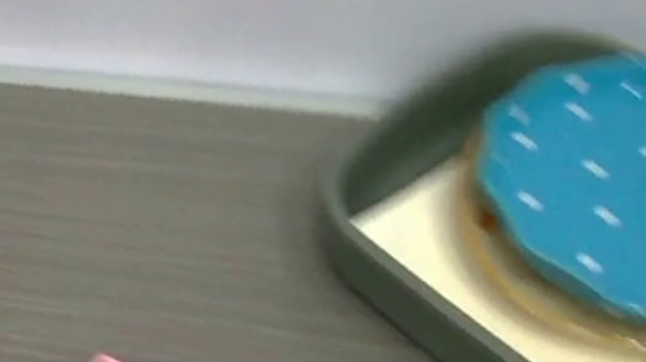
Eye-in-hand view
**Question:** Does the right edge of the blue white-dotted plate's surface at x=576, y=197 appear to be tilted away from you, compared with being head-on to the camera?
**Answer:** Yes

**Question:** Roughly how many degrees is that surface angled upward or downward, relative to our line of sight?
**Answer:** Up by 43°

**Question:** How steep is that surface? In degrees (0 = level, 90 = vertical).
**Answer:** 3°

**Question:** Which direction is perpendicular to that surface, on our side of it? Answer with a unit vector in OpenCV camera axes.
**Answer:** x=0.18, y=-0.66, z=-0.73

